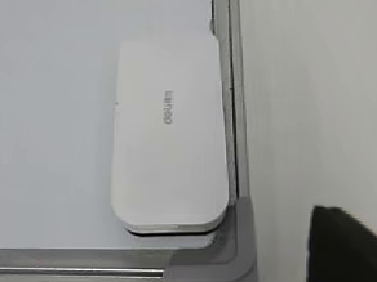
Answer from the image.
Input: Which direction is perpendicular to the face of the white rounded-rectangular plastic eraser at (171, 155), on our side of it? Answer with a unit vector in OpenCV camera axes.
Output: (-0.10, -0.52, -0.85)
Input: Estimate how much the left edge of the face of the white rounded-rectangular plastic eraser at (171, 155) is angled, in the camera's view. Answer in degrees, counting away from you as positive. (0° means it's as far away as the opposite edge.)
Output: 8
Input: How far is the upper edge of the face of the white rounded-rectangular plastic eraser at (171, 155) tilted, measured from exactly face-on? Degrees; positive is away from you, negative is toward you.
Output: 30
